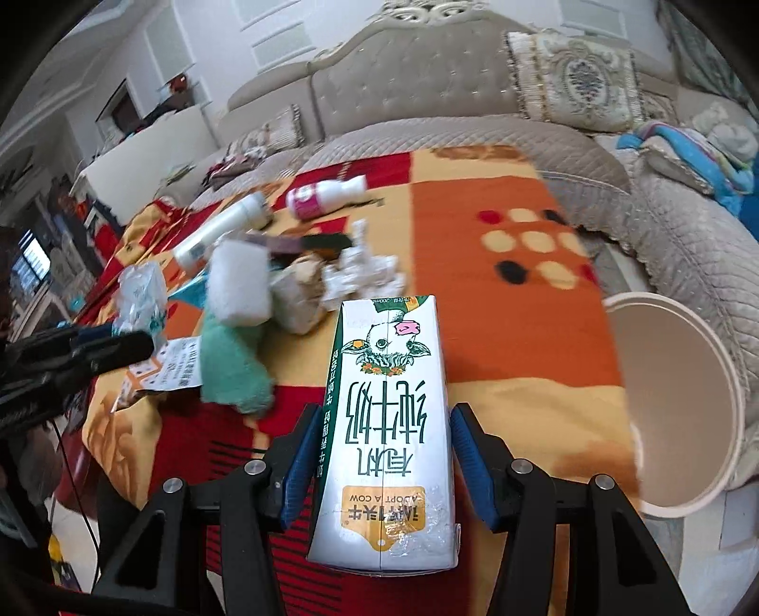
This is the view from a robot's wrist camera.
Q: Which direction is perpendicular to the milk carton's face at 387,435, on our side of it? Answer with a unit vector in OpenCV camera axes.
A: [-0.15, -0.70, -0.70]
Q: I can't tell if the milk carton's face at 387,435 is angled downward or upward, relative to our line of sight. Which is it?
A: Upward.
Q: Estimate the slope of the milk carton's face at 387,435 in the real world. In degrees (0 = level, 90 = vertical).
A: 6 deg.
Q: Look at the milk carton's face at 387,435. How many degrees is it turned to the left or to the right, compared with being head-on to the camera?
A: To the left by 8 deg.
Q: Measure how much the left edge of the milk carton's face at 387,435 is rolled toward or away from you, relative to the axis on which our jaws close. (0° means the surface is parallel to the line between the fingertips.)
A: Away from me by 9 deg.
